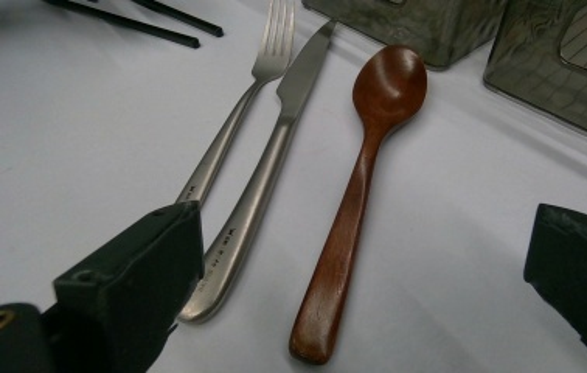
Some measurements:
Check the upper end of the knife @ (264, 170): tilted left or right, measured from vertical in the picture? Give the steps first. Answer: Ends: upper (328, 19); lower (200, 326)
Result: right
